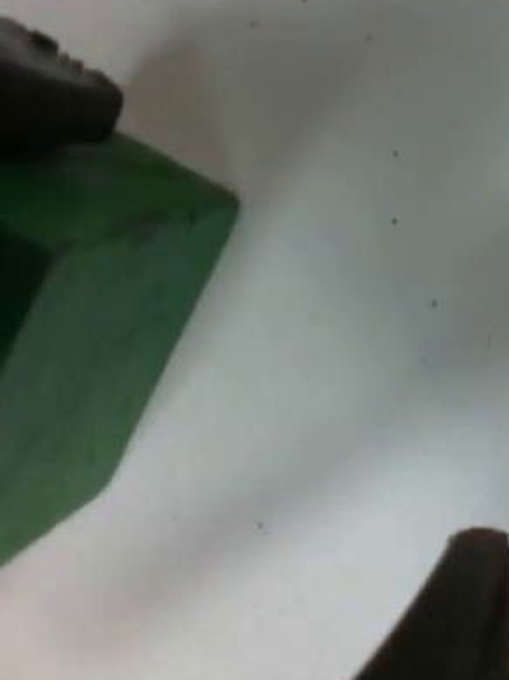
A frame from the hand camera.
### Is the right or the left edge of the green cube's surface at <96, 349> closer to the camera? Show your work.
Normal (right, down, forward): x=0.86, y=0.47, z=-0.22
Result: left

